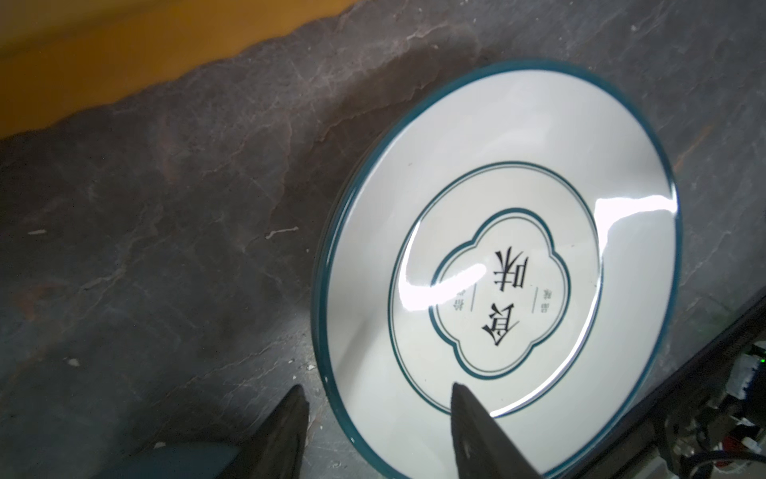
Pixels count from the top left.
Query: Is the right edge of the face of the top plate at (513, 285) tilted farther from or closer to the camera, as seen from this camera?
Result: Farther.
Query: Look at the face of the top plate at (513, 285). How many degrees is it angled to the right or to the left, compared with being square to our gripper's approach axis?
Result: 13° right.
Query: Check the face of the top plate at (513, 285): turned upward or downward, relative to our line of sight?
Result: Down.
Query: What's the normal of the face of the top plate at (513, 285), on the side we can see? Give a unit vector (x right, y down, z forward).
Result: [0.24, 0.14, -0.96]
